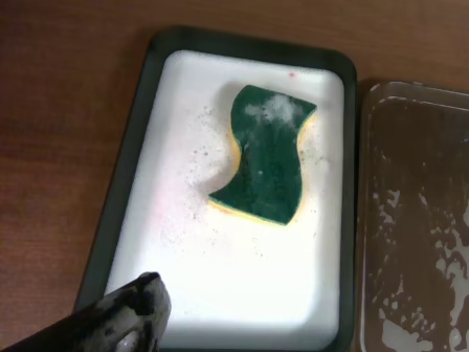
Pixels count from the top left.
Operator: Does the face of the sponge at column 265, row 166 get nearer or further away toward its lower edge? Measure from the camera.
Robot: nearer
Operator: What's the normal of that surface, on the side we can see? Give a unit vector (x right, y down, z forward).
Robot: [0.07, -0.32, -0.94]
